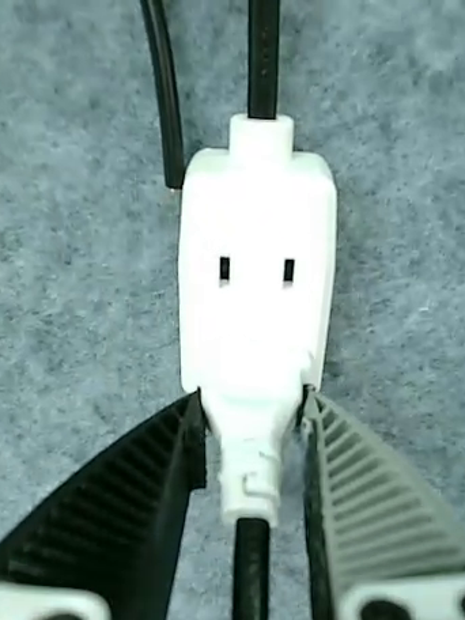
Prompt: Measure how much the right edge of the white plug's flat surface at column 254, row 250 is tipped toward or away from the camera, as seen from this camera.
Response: 0 deg

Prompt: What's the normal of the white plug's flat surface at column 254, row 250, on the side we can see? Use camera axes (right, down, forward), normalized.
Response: x=-0.04, y=0.23, z=-0.97

